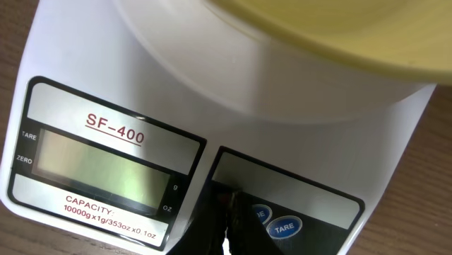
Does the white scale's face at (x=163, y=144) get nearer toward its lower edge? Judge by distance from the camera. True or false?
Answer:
False.
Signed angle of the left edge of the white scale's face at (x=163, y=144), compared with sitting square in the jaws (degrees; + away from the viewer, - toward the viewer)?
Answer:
-1
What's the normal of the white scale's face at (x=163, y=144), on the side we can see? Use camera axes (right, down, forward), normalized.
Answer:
(0.01, 0.22, -0.97)
